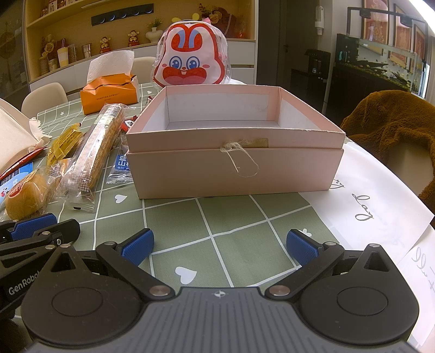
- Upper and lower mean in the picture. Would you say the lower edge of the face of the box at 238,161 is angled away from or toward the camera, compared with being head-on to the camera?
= away
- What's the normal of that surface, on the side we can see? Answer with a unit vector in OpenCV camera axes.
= (0.06, 0.56, -0.83)
